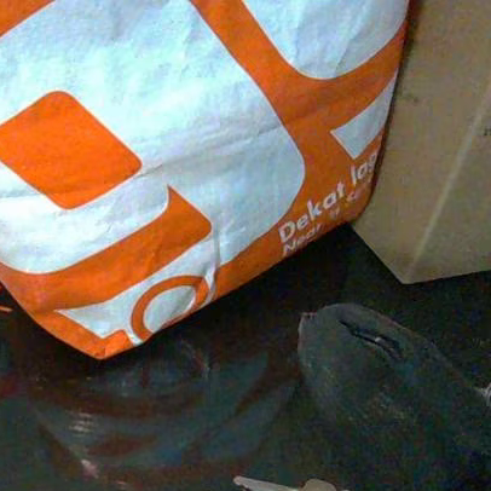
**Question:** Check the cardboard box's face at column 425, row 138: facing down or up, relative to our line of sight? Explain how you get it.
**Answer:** Normal (right, down, forward): x=-0.90, y=0.23, z=-0.36
Result: down

